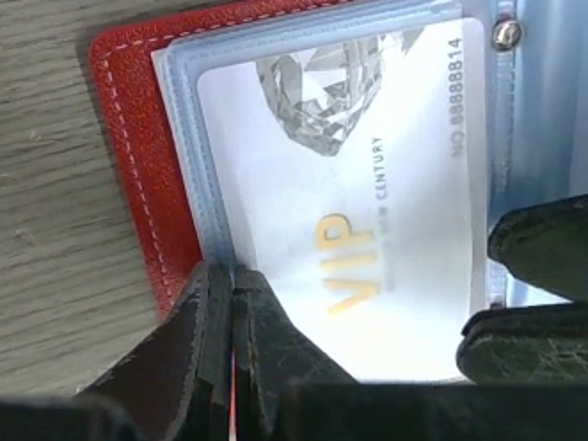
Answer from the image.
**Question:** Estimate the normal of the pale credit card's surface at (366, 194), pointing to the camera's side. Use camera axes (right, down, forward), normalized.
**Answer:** [0.29, 0.39, -0.87]

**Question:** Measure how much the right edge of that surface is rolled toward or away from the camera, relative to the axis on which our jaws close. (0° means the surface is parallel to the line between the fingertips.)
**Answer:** away by 13 deg

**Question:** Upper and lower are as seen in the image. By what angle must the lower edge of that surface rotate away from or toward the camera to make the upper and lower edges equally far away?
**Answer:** turn it toward the camera by 23 deg

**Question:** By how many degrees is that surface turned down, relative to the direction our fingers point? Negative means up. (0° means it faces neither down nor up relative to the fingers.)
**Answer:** -28

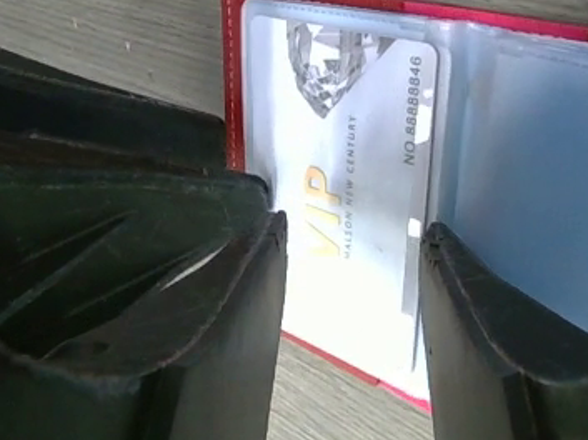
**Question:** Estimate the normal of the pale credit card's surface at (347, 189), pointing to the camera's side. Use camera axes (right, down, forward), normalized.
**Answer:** [-0.69, 0.31, -0.65]

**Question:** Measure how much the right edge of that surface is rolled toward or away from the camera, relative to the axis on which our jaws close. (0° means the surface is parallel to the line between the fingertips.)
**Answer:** toward by 38 deg

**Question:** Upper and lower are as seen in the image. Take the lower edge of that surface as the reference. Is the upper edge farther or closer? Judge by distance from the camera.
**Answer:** closer

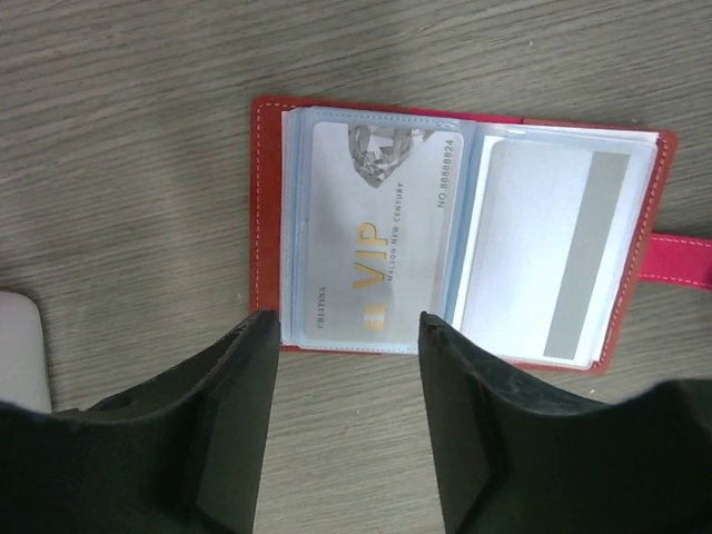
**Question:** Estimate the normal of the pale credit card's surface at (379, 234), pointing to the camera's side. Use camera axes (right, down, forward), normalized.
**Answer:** [0.04, 0.34, -0.94]

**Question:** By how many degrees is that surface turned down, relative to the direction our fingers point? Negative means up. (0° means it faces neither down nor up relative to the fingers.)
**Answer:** -30

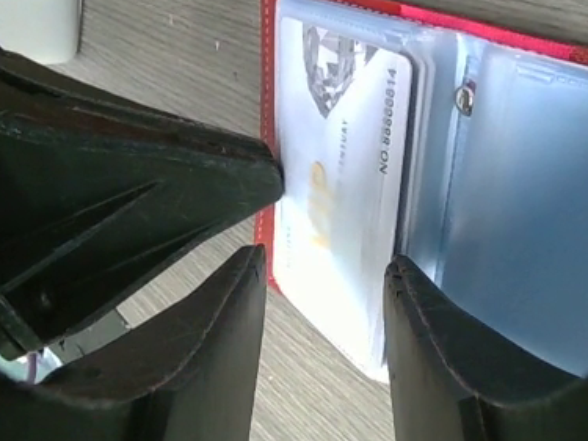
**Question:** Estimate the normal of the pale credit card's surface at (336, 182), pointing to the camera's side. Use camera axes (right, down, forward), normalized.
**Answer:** [-0.84, 0.26, -0.48]

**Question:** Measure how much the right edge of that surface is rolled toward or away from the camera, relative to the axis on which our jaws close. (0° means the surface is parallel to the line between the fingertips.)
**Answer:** toward by 54 deg

